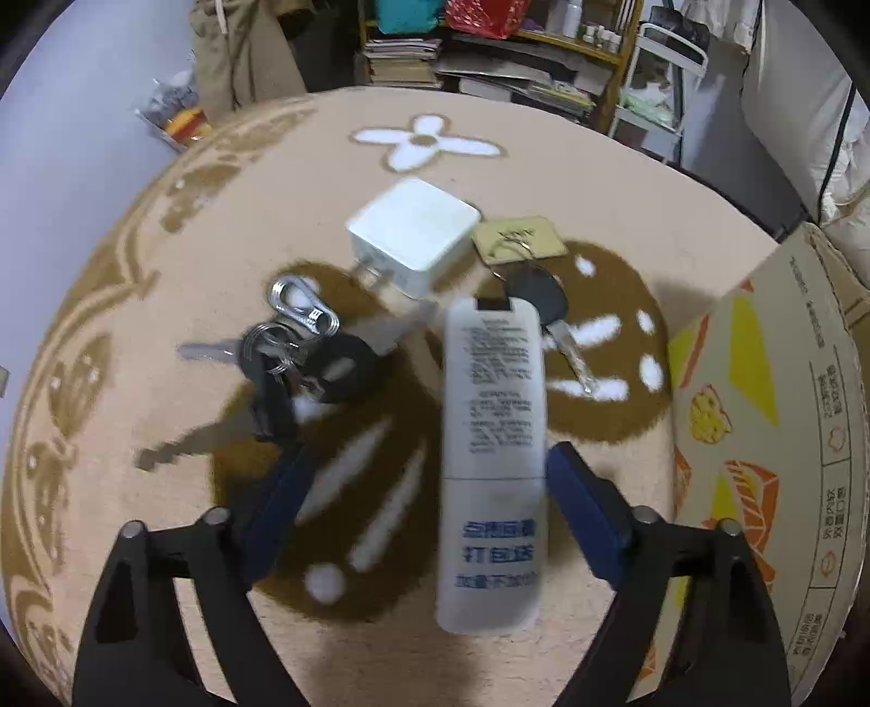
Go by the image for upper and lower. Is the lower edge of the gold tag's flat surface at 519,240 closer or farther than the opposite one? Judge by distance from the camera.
Closer.
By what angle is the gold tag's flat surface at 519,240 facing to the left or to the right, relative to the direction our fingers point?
Right by 1°.
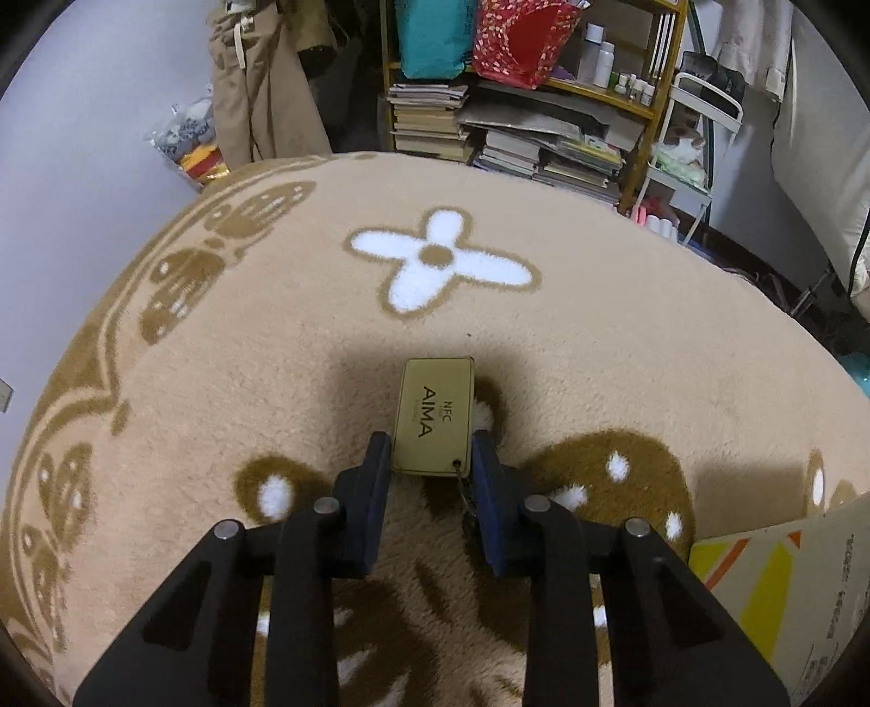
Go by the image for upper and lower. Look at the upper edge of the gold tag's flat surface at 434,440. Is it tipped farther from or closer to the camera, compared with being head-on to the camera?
Farther.
